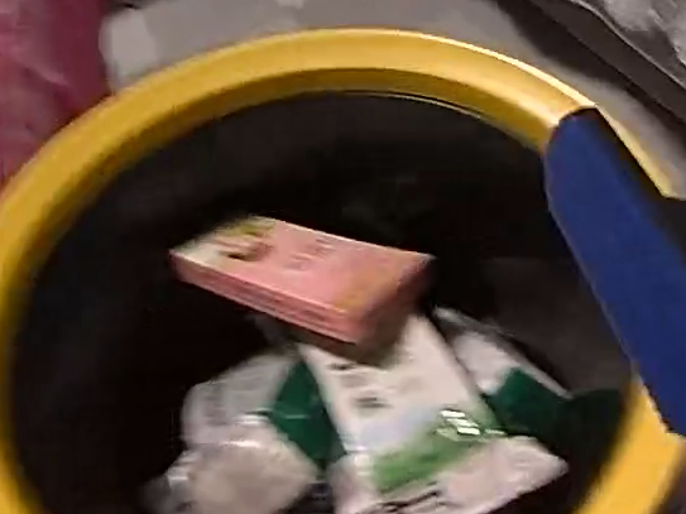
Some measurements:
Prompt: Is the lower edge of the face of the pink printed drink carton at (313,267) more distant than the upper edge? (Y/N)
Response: N

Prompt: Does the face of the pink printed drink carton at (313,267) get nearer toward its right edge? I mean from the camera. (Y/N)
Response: Y

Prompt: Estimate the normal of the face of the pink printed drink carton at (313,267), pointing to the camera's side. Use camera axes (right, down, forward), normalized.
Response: [-0.11, -0.72, -0.68]

